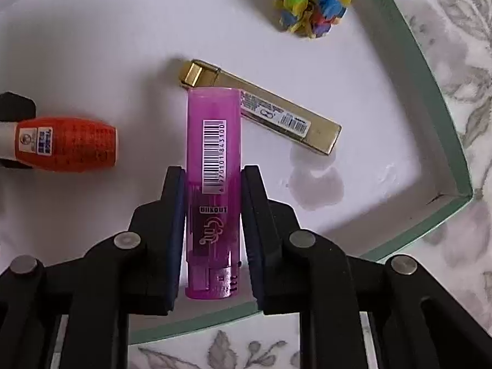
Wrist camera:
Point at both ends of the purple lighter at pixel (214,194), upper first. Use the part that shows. (214,87) and (214,299)
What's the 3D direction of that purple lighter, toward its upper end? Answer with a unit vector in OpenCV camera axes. (0.00, -0.99, -0.13)
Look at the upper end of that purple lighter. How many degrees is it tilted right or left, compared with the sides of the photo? 0 degrees.
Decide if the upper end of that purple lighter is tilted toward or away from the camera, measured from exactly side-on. Toward.
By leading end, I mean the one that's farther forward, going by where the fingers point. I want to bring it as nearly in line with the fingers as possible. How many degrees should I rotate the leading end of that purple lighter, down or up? Turn it 67 degrees down.
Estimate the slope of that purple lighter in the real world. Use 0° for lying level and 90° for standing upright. 5 degrees.
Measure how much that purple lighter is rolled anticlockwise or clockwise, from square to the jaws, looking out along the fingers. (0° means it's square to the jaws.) 0 degrees.
